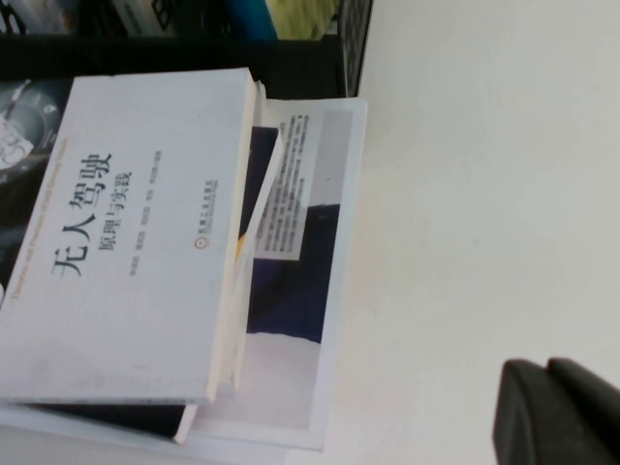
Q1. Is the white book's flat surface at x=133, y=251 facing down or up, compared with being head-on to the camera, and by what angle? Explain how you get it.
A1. Normal (right, down, forward): [-0.11, -0.52, -0.85]
Result: Up by 32 degrees

